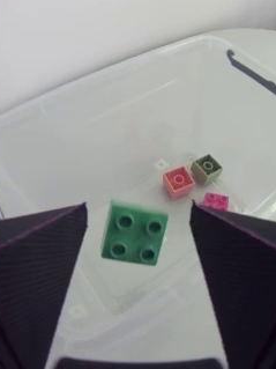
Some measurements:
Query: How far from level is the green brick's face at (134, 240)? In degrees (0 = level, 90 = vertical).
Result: 39 degrees
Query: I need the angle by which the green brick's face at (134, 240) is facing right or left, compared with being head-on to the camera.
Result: left by 1 degree
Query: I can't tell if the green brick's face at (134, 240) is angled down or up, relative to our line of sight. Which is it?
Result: down
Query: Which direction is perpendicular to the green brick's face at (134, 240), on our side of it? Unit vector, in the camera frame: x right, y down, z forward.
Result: (0.00, 0.13, -0.99)
